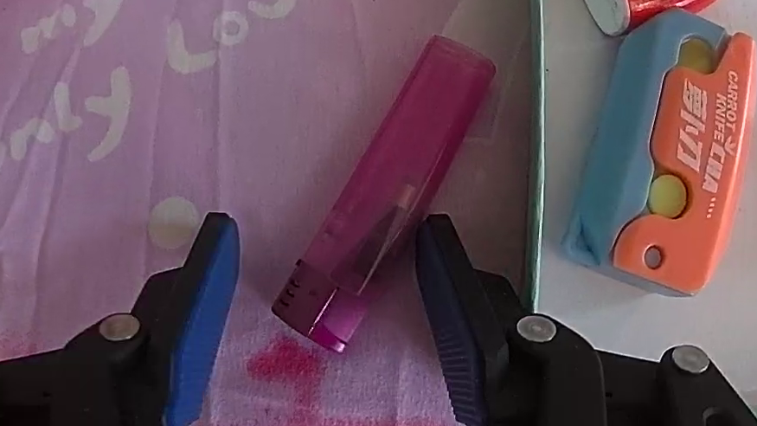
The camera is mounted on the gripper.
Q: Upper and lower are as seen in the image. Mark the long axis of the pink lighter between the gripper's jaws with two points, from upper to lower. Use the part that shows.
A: x=467, y=47 and x=302, y=334
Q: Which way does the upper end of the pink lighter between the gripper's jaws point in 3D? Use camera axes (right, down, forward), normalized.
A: [0.49, -0.86, 0.15]
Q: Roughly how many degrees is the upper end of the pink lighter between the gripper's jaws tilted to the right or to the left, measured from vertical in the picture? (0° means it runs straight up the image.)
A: To the right by 30 degrees
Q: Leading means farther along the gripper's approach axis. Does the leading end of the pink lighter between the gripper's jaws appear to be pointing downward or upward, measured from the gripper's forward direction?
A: Upward
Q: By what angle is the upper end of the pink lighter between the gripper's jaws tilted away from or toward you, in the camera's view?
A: Away from me by 12 degrees
